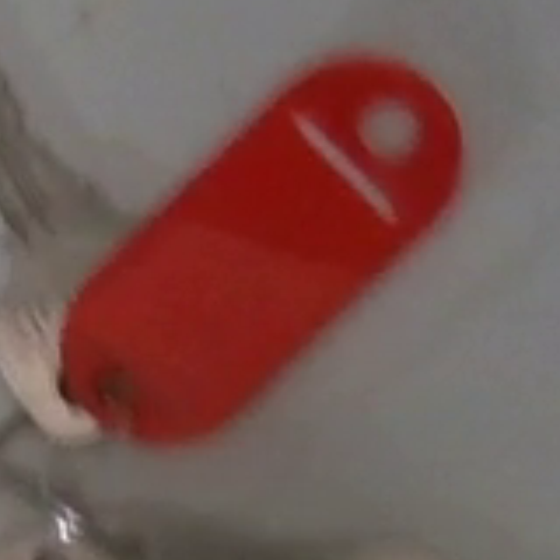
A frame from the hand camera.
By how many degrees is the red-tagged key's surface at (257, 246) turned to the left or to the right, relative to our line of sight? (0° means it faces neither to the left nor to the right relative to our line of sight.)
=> Left by 1°.
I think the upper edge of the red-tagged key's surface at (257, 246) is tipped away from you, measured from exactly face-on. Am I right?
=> Yes.
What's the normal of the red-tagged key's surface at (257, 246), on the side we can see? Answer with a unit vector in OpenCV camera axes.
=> (0.01, -0.20, -0.98)
